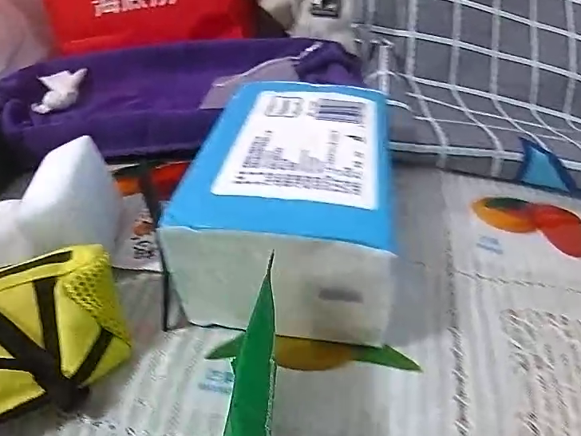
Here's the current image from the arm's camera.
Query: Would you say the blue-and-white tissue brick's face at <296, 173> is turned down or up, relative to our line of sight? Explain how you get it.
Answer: Normal (right, down, forward): [-0.01, -0.80, -0.59]
Result: Up.
